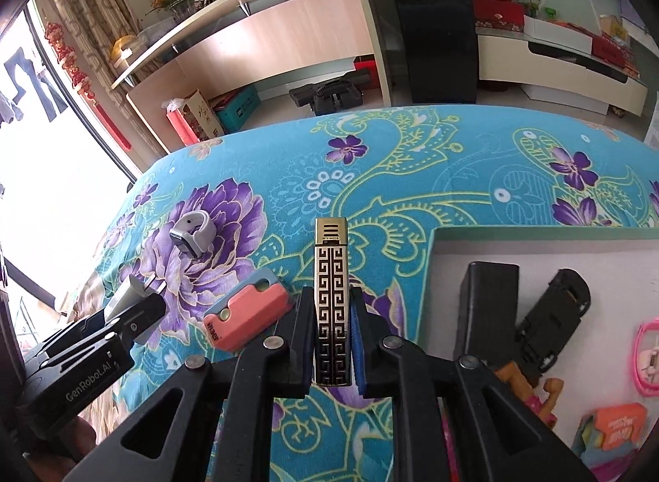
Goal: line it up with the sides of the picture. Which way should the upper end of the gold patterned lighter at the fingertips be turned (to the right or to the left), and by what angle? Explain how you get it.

Ends: upper 329,217; lower 336,386
Result: turn it right by 2 degrees

